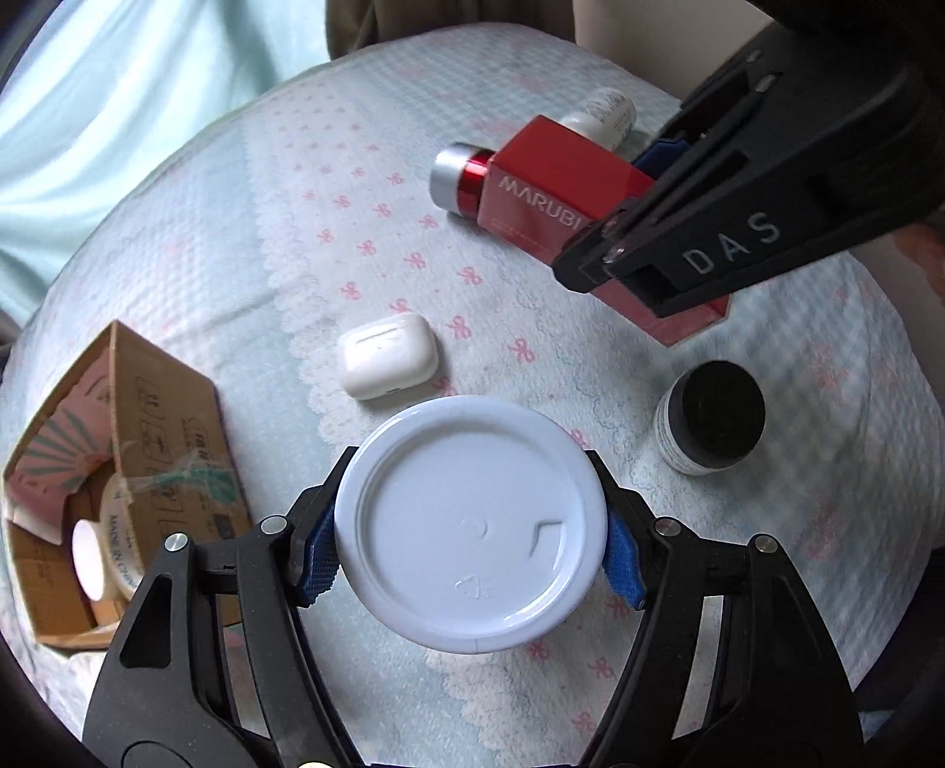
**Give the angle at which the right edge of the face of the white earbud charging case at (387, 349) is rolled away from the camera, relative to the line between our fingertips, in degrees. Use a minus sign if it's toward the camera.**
0

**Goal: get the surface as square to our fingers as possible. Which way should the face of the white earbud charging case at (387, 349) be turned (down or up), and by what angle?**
turn it 34° down

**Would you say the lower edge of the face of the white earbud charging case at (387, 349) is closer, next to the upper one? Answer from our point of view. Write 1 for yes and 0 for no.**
1

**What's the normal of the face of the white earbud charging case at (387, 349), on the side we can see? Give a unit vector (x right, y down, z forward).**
x=0.01, y=-0.27, z=-0.96

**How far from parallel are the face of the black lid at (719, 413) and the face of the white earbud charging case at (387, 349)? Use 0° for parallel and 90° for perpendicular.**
9°

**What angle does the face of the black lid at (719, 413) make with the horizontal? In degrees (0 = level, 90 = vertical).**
4°

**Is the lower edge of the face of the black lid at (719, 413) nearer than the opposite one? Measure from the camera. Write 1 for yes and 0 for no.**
1

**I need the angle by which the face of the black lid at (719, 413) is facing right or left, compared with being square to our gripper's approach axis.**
11° left

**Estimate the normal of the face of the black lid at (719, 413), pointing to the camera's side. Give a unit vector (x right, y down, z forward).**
x=-0.14, y=-0.27, z=-0.95

